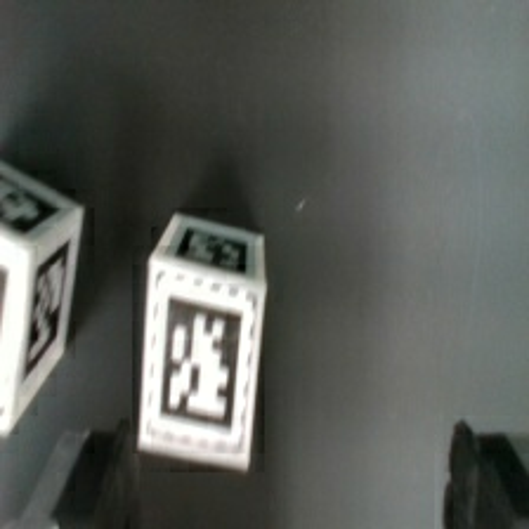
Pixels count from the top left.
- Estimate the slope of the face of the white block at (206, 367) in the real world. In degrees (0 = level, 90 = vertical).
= 2°
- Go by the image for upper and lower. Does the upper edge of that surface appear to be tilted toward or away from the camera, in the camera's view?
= Toward
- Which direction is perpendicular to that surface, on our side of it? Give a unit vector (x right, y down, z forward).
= (0.02, 0.22, -0.97)
